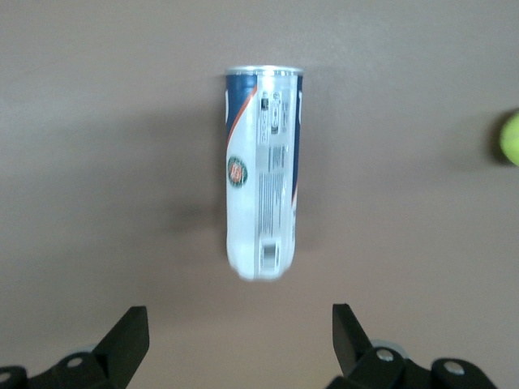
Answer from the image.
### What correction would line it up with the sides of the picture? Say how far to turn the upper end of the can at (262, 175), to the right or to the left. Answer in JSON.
{"turn": "left", "degrees": 2}

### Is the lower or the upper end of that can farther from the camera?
Lower

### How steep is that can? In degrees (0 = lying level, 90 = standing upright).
0°

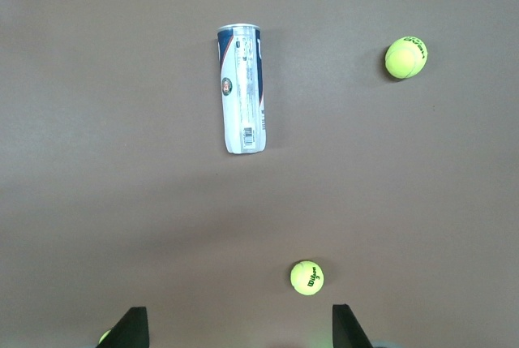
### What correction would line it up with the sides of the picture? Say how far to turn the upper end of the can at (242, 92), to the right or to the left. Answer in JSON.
{"turn": "right", "degrees": 6}

